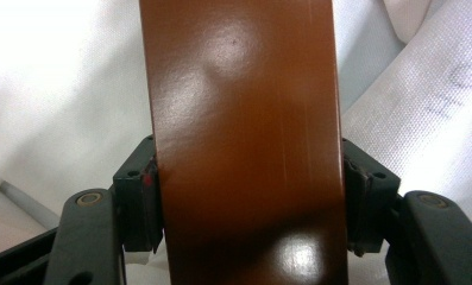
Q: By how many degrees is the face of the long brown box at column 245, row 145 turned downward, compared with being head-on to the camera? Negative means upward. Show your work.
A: Normal (right, down, forward): [0.01, 0.07, -1.00]
Result: 5
